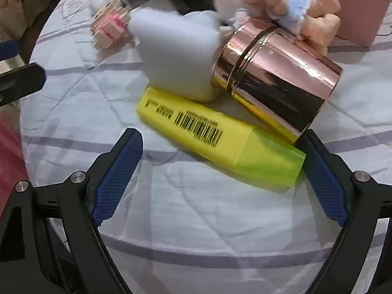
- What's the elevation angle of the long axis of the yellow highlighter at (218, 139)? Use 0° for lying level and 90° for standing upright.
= 3 degrees
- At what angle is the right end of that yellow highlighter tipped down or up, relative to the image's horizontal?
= 25 degrees down
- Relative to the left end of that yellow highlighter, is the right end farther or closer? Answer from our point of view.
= closer
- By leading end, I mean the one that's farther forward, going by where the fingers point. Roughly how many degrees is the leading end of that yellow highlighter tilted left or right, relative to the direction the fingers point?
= 59 degrees left
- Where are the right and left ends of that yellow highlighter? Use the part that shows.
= (299, 173) and (140, 99)
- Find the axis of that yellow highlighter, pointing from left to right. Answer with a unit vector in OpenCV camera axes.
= x=0.81, y=0.43, z=-0.40
